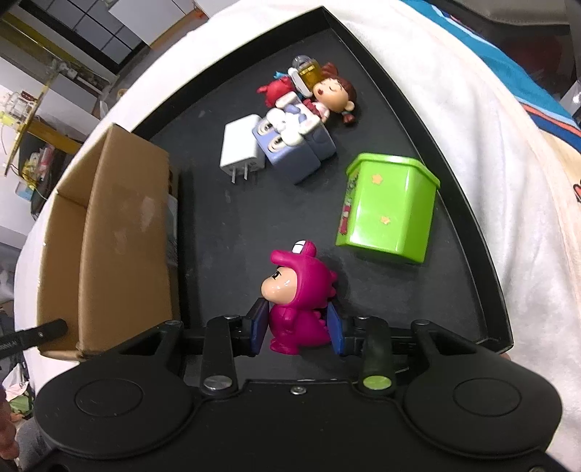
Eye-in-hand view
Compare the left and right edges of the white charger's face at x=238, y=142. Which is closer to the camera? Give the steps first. Normal (right, down, forward): (-0.41, -0.24, -0.88)
Result: the right edge
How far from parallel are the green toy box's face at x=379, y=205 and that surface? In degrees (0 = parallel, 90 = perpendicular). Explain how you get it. Normal (right, down, forward): (-0.43, -0.16, -0.89)
Other normal: (-0.41, -0.24, -0.88)
Result: 5°
